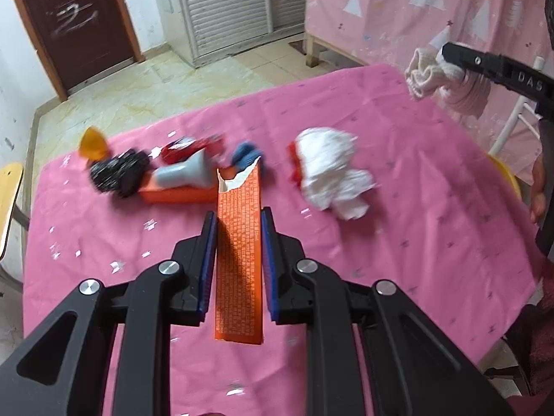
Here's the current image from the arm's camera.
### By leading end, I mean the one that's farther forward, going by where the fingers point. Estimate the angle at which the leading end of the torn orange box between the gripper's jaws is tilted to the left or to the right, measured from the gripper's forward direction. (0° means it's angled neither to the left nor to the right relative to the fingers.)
1° right

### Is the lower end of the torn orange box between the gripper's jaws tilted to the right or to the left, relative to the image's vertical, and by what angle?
0°

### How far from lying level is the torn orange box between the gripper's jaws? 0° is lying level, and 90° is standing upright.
3°

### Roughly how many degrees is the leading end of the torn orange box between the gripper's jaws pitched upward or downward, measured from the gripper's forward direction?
29° up

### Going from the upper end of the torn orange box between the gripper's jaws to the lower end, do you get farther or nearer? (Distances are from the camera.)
Nearer

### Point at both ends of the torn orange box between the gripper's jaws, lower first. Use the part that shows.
[239, 344] and [240, 160]

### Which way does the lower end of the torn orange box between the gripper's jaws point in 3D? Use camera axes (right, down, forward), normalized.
[0.09, 0.83, -0.55]

